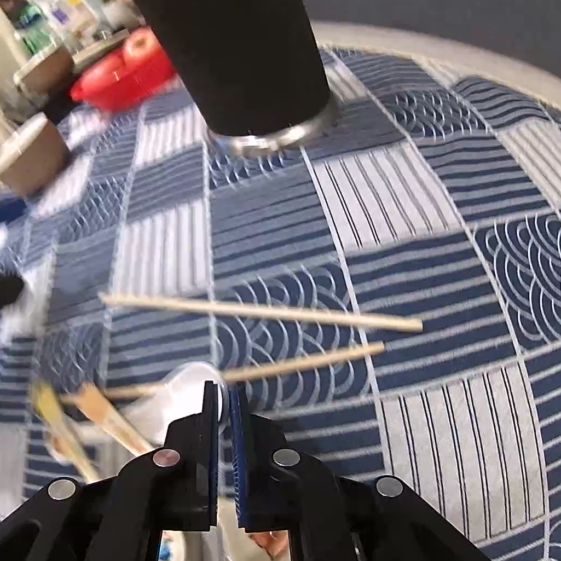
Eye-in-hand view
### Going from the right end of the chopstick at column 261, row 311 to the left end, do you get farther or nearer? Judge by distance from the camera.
farther

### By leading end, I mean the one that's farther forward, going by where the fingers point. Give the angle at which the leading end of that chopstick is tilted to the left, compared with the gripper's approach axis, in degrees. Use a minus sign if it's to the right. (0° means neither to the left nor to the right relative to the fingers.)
61

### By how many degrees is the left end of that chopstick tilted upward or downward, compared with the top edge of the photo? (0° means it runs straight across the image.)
5 degrees up

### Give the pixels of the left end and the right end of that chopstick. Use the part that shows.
column 99, row 298 and column 422, row 325

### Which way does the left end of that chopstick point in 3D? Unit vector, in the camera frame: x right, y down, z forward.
x=-0.95, y=-0.04, z=0.31

